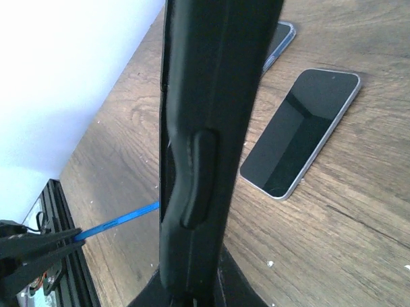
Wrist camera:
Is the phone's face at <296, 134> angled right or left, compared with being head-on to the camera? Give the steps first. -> Normal (right, down, forward): x=-0.65, y=-0.39, z=-0.65
Result: left
